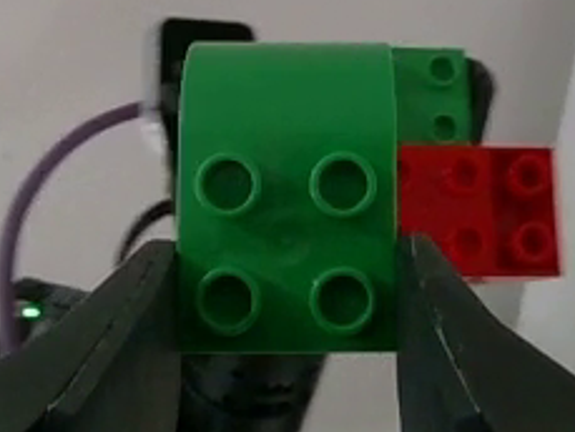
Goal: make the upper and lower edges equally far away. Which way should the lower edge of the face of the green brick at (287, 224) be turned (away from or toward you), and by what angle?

Turn it away from me by 3°

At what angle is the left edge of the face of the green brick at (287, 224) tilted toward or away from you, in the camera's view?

Away by 2°

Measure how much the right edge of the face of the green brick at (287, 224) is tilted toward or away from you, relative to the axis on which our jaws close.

0°

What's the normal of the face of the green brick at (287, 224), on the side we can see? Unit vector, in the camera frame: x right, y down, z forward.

x=-0.04, y=-0.06, z=-1.00

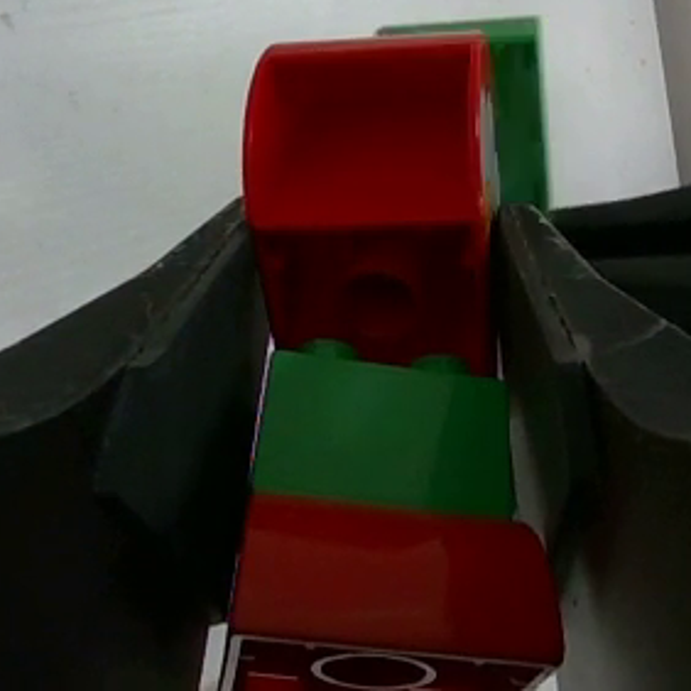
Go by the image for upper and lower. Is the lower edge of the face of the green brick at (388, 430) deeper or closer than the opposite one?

Closer

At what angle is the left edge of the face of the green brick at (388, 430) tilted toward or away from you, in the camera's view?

Toward by 7°

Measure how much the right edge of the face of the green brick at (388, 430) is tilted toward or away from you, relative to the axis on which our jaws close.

Away by 9°

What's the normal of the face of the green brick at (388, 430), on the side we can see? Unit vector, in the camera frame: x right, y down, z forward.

x=0.08, y=-0.48, z=-0.87

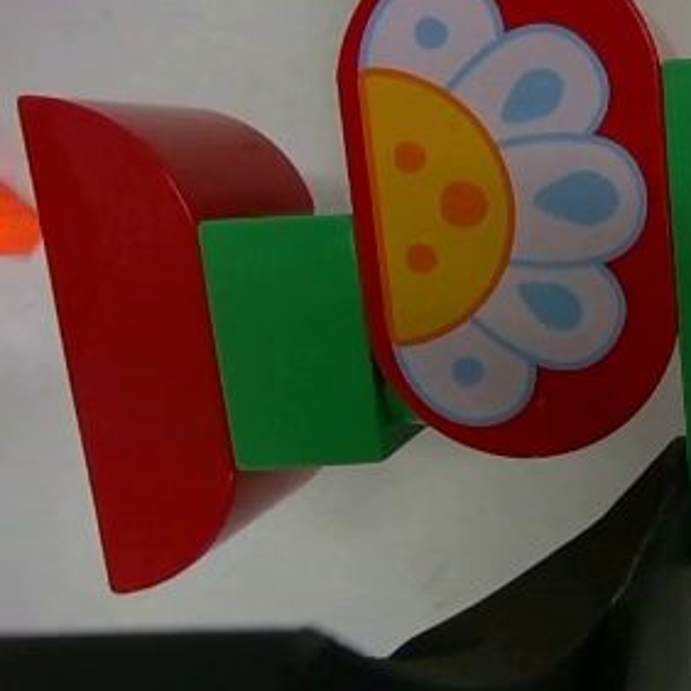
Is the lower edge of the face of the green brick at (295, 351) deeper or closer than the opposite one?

Deeper

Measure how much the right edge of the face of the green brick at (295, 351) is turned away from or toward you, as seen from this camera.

Toward by 25°

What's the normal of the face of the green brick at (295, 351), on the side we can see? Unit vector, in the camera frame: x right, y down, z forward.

x=-0.37, y=0.20, z=-0.91

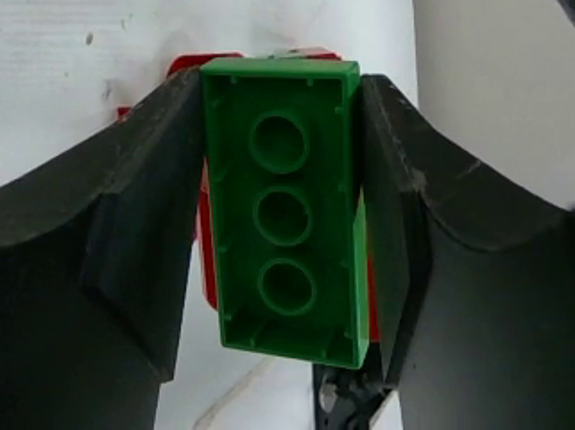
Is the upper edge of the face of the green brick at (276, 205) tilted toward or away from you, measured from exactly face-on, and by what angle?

Toward by 24°

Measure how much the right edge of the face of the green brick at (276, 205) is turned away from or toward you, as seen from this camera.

Toward by 19°

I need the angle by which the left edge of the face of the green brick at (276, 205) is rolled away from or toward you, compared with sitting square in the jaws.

Away by 14°

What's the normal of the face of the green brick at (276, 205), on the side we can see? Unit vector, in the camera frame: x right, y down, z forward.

x=-0.29, y=0.40, z=-0.87

